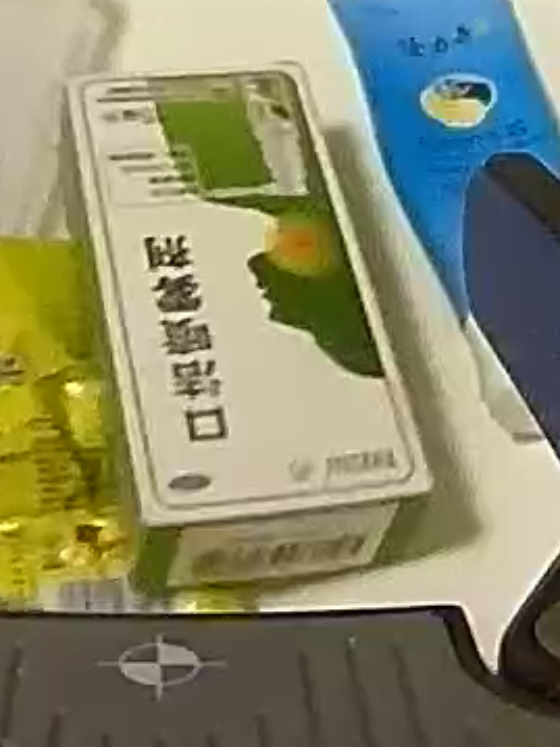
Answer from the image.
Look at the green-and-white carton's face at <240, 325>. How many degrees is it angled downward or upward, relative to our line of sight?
Upward by 34°.
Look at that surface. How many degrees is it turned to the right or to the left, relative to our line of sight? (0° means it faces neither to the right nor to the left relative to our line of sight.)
To the right by 9°.
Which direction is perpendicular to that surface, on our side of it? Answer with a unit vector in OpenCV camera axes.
[0.15, -0.54, -0.83]
